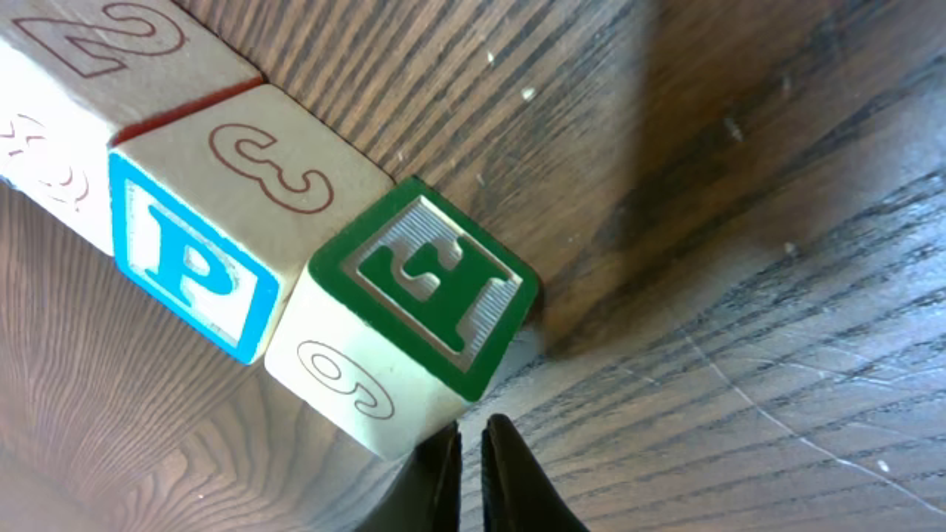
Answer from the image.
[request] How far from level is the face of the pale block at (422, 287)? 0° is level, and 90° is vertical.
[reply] 75°
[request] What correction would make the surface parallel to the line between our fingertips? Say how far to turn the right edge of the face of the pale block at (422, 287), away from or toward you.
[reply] turn it toward me by 21°
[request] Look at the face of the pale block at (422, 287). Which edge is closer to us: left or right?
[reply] left
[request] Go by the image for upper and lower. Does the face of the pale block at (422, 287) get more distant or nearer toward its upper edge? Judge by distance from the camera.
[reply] more distant
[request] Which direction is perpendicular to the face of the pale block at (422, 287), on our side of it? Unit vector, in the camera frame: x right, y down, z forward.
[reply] (0.36, -0.39, -0.85)
